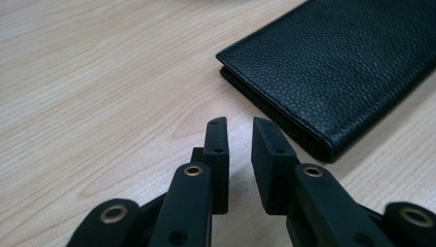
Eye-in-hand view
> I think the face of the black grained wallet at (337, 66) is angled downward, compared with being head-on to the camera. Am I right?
No.
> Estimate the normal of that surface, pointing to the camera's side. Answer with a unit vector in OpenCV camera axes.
(-0.13, -0.55, -0.83)
